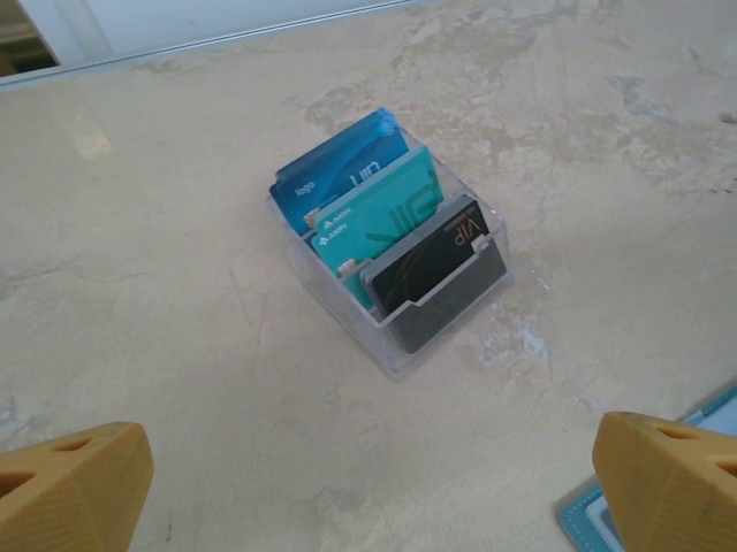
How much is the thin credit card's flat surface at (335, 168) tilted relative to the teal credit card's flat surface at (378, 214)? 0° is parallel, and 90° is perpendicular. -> 0°
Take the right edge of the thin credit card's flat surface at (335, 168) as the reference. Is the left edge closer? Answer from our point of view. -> yep
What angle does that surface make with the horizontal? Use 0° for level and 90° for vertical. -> 48°
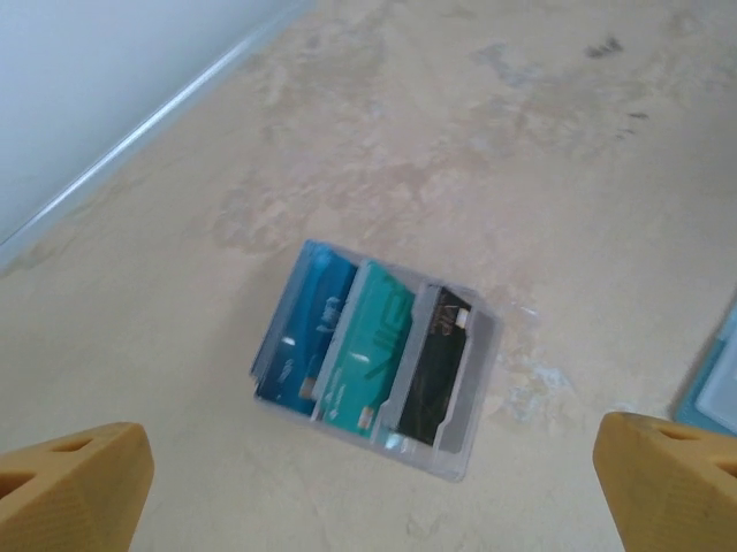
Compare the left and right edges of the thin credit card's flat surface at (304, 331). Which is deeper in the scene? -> the right edge
